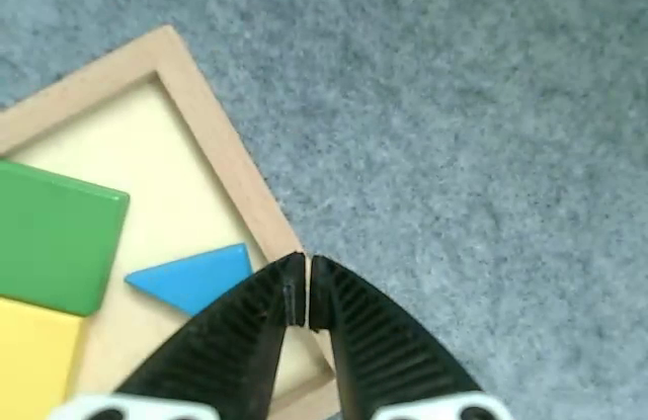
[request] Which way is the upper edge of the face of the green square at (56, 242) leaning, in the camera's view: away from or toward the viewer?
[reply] toward
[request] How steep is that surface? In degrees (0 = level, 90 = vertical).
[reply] 1 degree
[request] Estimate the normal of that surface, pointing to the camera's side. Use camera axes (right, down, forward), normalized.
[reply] (0.05, 0.10, -0.99)
